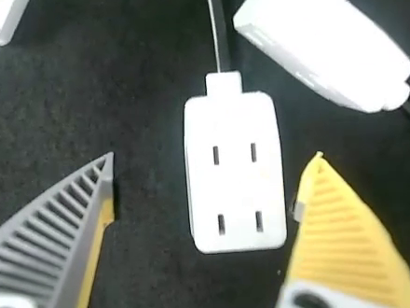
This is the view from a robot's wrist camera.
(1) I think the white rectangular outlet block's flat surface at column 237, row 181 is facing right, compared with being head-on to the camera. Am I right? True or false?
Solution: true
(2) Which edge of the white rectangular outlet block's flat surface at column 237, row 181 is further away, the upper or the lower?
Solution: lower
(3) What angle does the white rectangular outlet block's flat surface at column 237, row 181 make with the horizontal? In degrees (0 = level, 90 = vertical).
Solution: 7°
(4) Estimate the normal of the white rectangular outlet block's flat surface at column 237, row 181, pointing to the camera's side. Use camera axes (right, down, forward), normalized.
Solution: [0.08, 0.11, -0.99]
